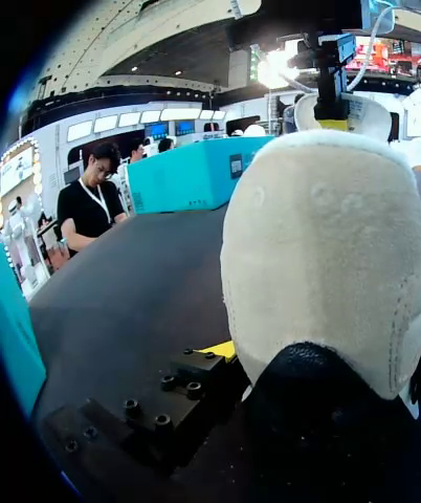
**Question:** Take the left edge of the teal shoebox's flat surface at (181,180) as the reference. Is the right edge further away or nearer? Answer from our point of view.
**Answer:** Nearer

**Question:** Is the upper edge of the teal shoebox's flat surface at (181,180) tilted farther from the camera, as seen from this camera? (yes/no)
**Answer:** No

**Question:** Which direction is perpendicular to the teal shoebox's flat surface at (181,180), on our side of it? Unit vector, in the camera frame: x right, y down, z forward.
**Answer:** (-0.54, 0.50, -0.68)

